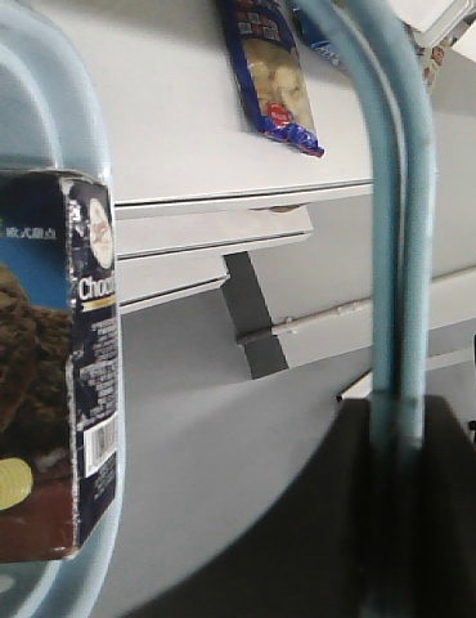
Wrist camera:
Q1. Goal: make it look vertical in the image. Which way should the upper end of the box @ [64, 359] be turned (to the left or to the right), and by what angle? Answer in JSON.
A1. {"turn": "right", "degrees": 1}

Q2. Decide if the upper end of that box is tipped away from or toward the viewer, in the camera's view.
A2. Toward.

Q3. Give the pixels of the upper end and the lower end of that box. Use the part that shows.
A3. [61, 171] and [69, 556]

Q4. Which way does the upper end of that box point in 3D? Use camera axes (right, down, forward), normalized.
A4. x=-0.01, y=-1.00, z=-0.09

